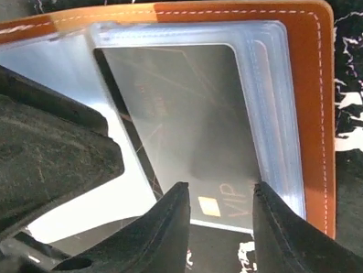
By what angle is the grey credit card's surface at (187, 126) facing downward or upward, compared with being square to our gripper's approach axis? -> up by 8 degrees
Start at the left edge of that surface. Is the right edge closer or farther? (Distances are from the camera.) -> closer
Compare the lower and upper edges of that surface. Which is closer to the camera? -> upper
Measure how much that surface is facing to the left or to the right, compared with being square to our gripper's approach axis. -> left by 22 degrees
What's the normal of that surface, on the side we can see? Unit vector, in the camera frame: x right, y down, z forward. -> x=-0.43, y=0.62, z=-0.66
